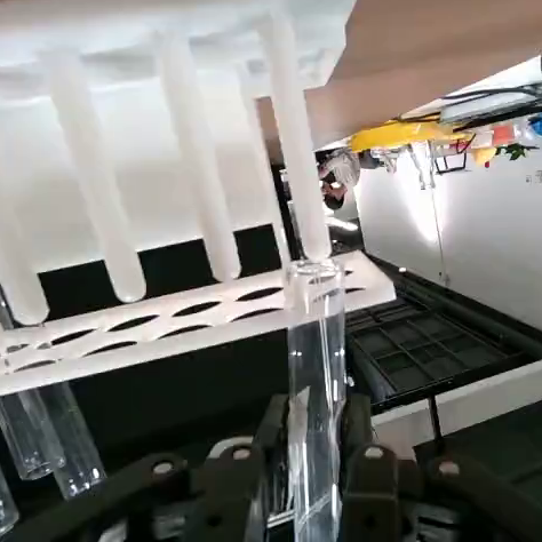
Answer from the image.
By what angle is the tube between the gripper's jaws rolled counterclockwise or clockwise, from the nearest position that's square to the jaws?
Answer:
1 deg clockwise
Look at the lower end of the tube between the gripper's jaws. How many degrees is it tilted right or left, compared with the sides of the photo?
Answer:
1 deg left
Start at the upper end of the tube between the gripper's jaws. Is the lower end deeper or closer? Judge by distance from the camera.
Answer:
deeper
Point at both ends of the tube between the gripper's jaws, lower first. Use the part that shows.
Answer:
column 313, row 541 and column 317, row 260
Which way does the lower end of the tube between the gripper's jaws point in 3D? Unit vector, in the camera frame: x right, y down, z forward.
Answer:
[-0.01, 1.00, 0.07]
